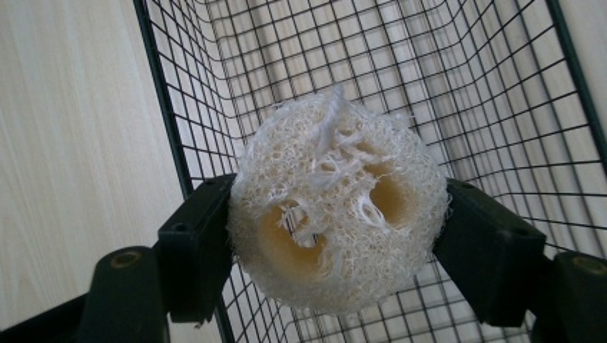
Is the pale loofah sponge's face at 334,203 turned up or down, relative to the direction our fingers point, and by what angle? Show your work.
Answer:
Normal (right, down, forward): (-0.02, 0.17, -0.99)
Fingers: (-0.01, -0.29, 0.96)
Result: up by 7 deg
